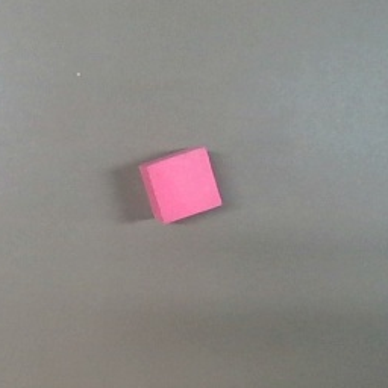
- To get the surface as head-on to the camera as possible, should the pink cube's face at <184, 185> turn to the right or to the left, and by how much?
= turn it 6 degrees to the left
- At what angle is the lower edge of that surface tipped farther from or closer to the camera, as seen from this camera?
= 1 degree farther from the camera
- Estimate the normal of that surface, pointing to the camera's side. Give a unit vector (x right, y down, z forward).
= [0.13, 0.03, -0.99]
